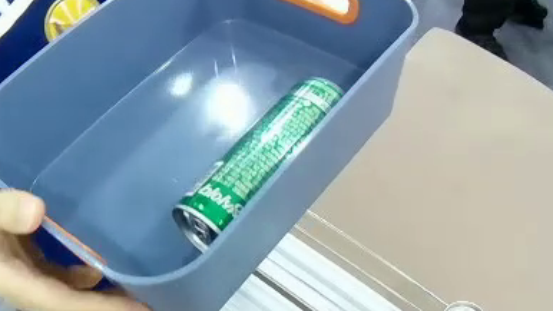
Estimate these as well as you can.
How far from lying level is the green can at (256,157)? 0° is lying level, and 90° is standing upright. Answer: 1°
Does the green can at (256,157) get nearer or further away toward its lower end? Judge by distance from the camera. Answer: nearer
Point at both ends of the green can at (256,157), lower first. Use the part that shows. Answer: (184,235) and (330,79)
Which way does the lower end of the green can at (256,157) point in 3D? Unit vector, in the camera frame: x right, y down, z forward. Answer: (-0.59, 0.65, -0.49)
